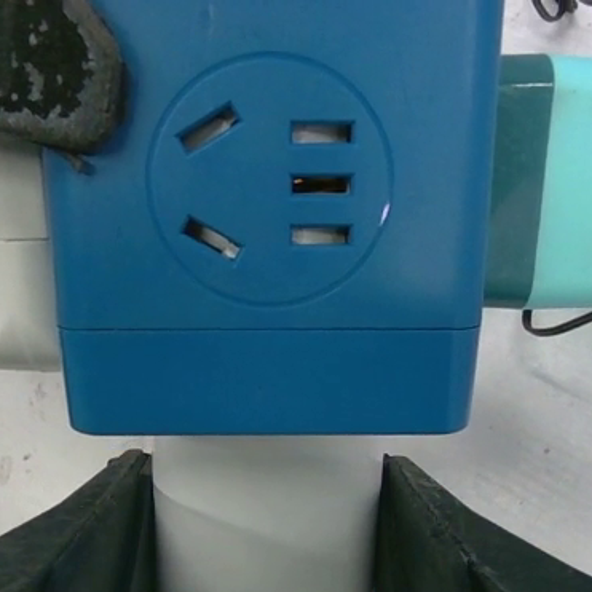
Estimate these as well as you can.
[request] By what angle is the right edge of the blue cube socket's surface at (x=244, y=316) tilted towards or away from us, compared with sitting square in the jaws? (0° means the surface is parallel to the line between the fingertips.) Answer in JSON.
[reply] {"direction": "towards", "degrees": 1}
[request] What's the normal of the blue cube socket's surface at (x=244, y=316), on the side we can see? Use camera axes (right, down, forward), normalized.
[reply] (0.01, 0.15, -0.99)
